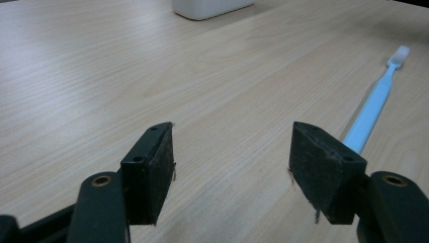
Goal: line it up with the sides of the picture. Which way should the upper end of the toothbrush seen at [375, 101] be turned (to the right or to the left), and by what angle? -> turn it 26 deg left
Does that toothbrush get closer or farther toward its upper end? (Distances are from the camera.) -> farther
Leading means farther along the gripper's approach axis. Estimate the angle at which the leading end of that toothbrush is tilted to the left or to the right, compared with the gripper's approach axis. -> 43 deg right
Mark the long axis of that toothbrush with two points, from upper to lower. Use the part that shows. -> [402, 45] and [351, 150]
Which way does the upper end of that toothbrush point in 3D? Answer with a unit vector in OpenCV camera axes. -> x=0.64, y=-0.53, z=0.55
